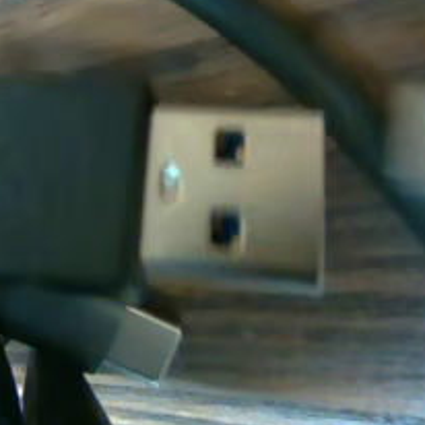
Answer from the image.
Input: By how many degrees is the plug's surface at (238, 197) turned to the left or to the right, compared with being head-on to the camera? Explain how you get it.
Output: Normal (right, down, forward): [-0.08, 0.00, -1.00]
Result: to the left by 3°
